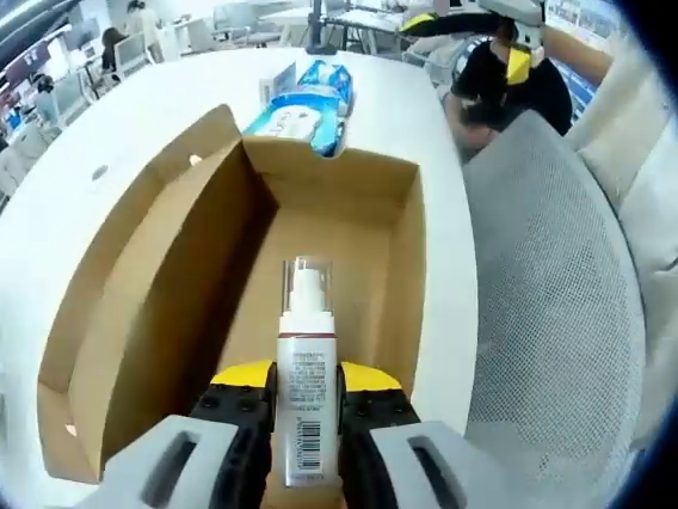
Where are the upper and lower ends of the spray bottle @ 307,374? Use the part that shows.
305,257 and 309,488
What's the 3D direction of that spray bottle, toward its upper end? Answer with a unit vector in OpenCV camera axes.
[-0.08, -0.89, 0.45]
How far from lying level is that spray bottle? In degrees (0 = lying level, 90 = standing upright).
2 degrees
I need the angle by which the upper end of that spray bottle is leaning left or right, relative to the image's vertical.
1 degree left
